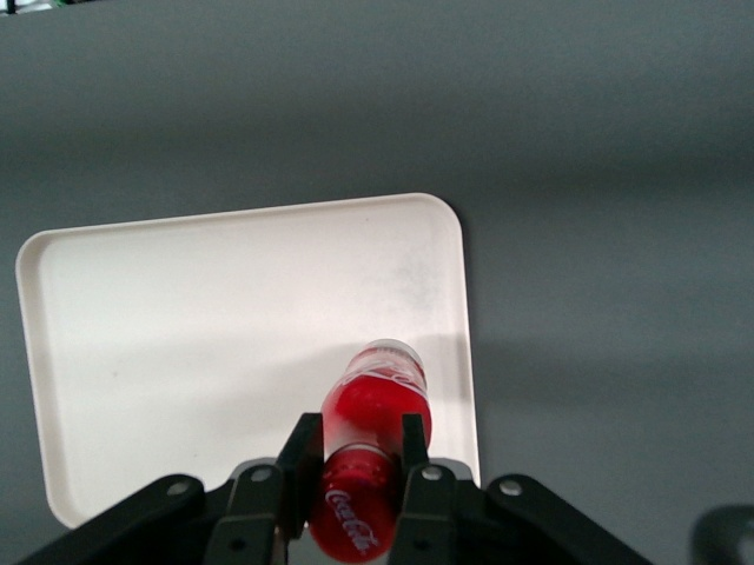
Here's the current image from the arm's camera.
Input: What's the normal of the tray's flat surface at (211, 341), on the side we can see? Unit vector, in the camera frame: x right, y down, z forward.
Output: [-0.11, 0.07, -0.99]
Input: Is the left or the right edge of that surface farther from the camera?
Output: Left.
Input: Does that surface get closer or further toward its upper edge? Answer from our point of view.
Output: Closer.
